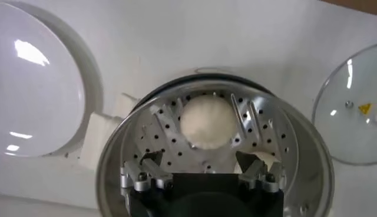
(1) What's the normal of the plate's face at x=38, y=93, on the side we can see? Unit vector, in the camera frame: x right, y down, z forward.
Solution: [-0.05, 0.30, -0.95]
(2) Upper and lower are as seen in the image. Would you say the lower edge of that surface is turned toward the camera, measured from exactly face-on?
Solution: No.
